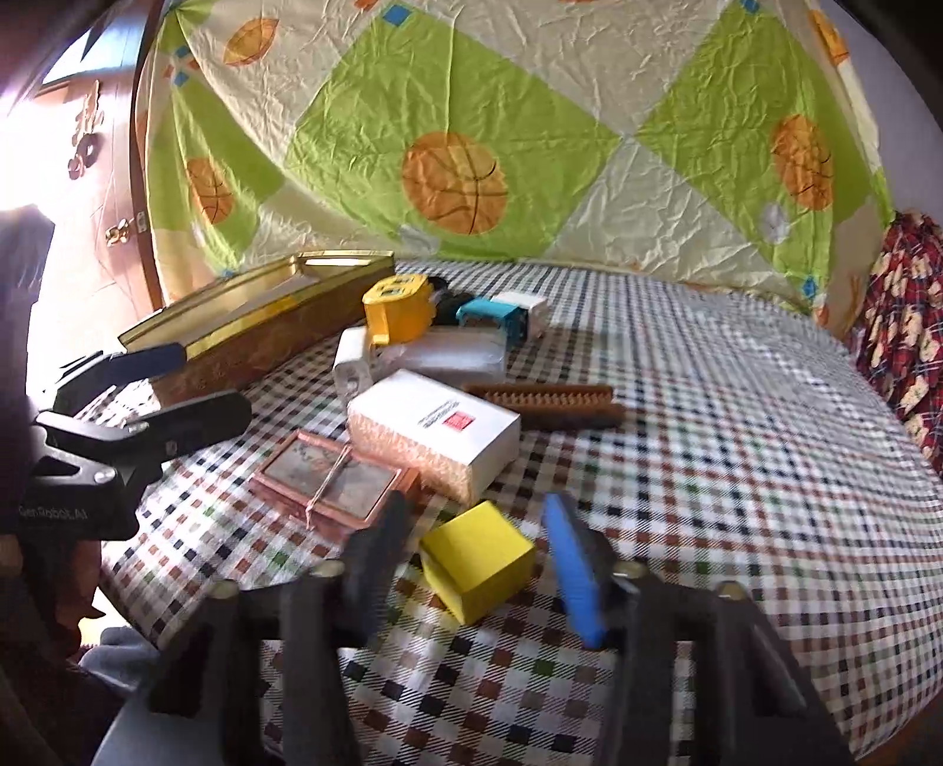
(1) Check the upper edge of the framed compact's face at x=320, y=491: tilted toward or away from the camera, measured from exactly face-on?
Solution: Away
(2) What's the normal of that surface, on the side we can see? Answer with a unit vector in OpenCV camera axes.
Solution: x=0.01, y=-0.84, z=-0.55
